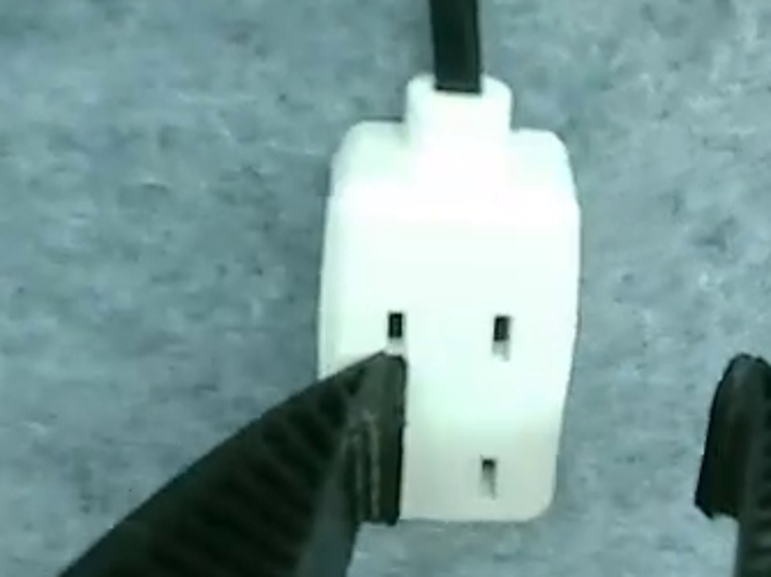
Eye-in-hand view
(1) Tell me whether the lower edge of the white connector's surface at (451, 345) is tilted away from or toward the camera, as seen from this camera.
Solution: Away.
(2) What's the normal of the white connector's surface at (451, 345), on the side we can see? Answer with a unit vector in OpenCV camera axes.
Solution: [-0.02, 0.51, -0.86]
